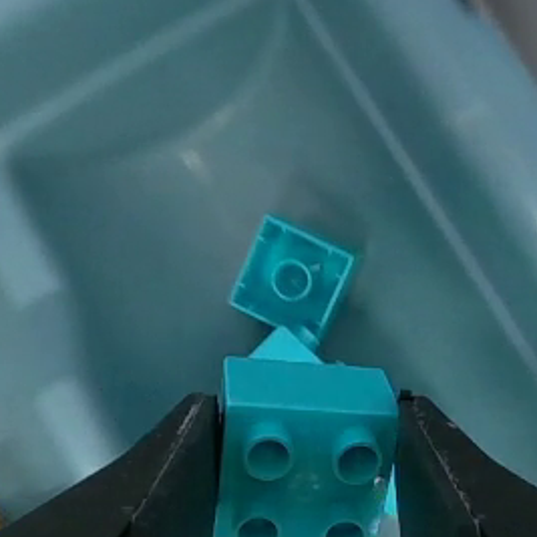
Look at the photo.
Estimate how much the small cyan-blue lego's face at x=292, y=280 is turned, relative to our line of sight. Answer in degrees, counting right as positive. -9
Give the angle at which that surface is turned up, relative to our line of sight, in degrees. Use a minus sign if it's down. 4
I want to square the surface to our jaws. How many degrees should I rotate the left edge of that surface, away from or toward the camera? turn it toward the camera by 7 degrees
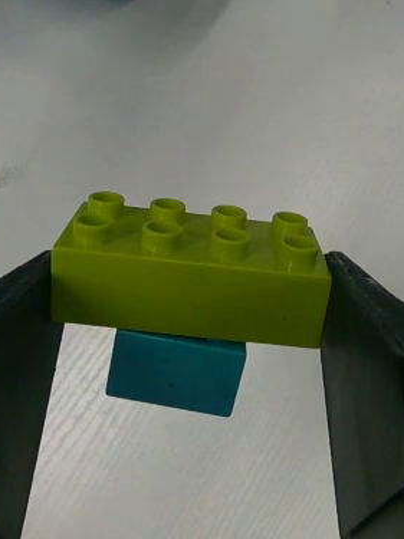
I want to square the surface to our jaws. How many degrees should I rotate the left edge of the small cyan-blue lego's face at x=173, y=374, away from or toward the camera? turn it toward the camera by 1 degree
